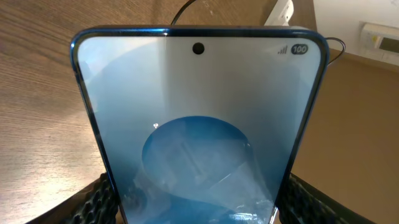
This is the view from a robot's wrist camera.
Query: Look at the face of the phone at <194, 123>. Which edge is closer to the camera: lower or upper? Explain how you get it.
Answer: Normal (right, down, forward): x=-0.02, y=0.47, z=-0.88
Result: Upper.
